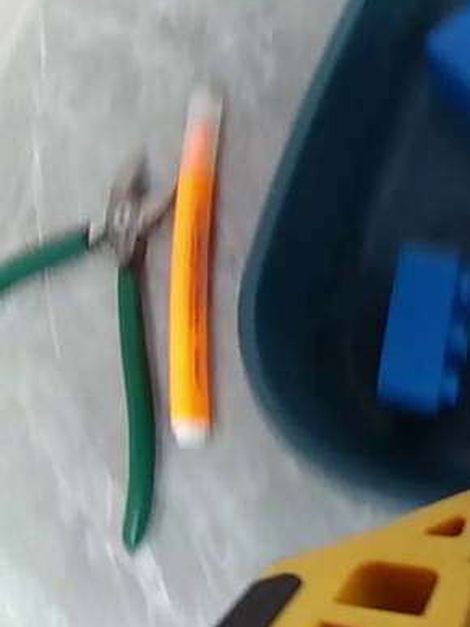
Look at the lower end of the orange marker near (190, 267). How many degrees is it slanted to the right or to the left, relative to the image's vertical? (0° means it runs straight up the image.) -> 2° to the left
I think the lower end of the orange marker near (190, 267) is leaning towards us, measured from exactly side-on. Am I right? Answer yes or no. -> Yes
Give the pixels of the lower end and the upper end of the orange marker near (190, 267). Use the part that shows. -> (194, 447) and (208, 87)
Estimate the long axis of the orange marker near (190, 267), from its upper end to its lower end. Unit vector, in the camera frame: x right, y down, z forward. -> x=-0.03, y=0.98, z=-0.20
